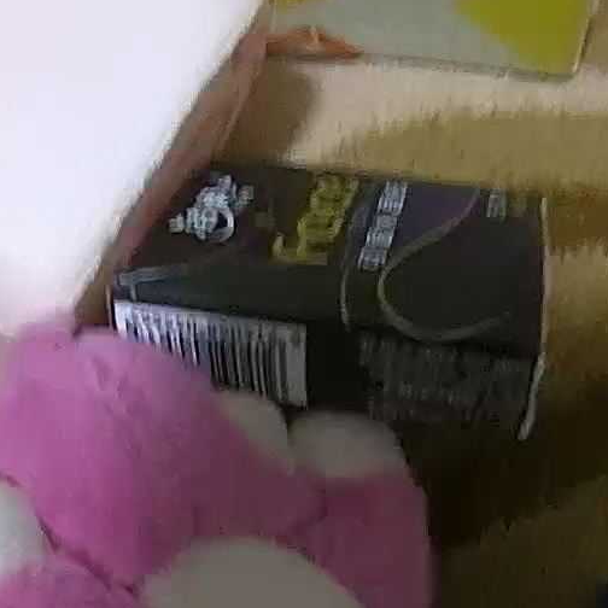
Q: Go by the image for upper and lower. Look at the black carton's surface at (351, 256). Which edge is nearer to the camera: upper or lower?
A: lower
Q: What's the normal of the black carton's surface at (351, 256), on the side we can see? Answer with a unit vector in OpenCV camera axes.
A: x=-0.01, y=-0.69, z=-0.72
